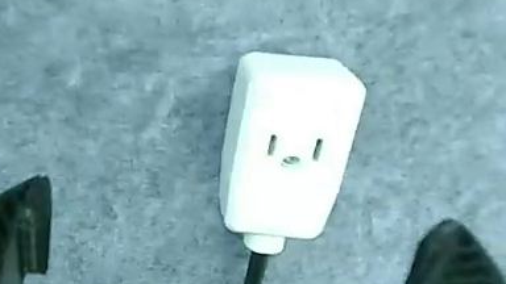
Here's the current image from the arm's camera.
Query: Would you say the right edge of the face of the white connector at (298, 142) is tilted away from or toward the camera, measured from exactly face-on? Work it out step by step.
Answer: Normal (right, down, forward): x=0.14, y=0.46, z=-0.88
Result: Away.
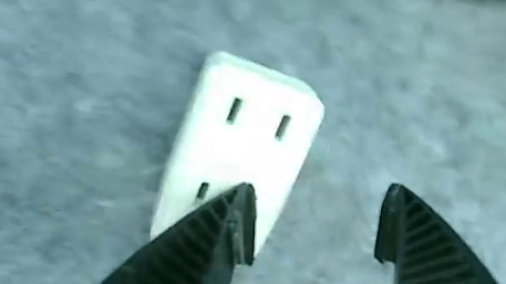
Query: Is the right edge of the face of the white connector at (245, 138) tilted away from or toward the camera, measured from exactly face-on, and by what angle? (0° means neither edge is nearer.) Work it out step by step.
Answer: Normal (right, down, forward): x=0.00, y=0.44, z=-0.90
Result: 1 deg toward.
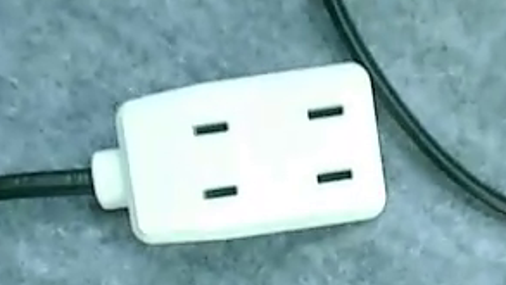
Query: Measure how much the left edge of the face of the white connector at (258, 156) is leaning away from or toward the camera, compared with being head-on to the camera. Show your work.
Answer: Normal (right, down, forward): x=-0.13, y=-0.01, z=-0.99
Result: 7 deg away.
